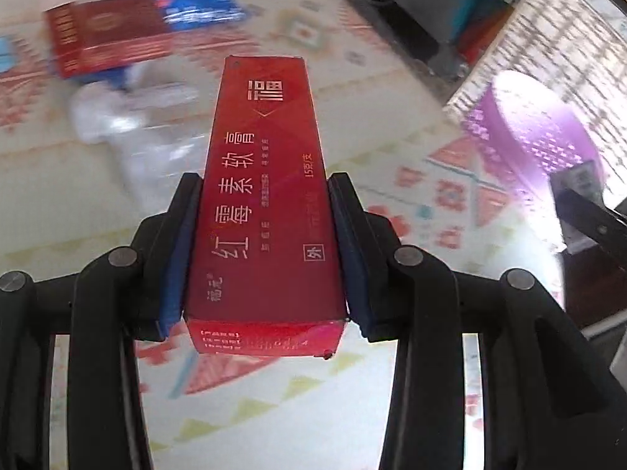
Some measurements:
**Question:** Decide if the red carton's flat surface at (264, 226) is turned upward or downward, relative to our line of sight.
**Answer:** Up

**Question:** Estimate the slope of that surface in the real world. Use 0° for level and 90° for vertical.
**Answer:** 17°

